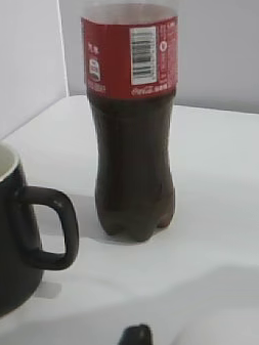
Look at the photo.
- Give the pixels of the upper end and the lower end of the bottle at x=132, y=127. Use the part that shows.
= x=128, y=0 and x=136, y=241
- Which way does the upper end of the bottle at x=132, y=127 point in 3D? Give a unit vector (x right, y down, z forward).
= x=-0.03, y=-0.87, z=-0.49
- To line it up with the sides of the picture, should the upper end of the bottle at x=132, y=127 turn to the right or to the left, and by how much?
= Turn it right by 2°.
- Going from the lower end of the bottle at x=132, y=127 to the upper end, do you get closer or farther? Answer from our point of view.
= Closer.
